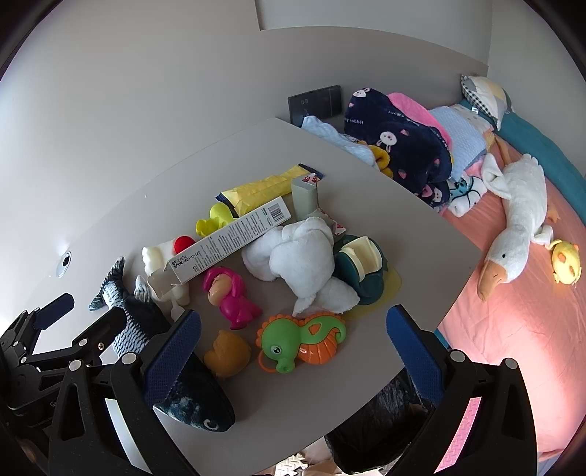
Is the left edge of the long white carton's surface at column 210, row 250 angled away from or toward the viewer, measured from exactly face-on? toward
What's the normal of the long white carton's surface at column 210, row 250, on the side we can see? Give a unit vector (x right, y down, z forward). [0.53, -0.03, -0.85]
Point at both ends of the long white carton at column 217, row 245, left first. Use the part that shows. column 151, row 288 and column 286, row 205
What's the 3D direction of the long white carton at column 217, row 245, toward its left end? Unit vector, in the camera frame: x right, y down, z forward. [-0.75, 0.50, -0.44]
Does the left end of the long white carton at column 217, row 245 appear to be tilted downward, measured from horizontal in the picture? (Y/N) Y
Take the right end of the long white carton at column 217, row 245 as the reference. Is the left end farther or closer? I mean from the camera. closer
